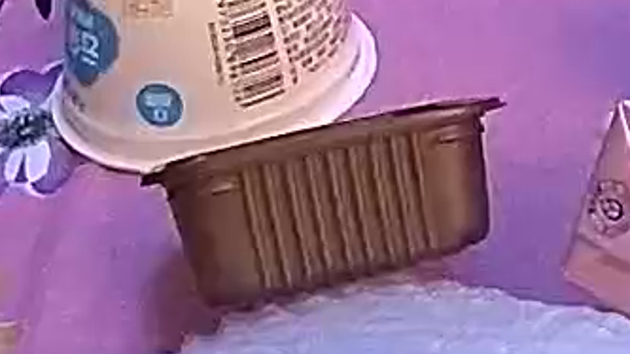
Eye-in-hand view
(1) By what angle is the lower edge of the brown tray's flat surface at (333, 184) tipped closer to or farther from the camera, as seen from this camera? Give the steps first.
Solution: Normal (right, down, forward): x=0.10, y=0.01, z=-0.99
Result: 1 degree farther.
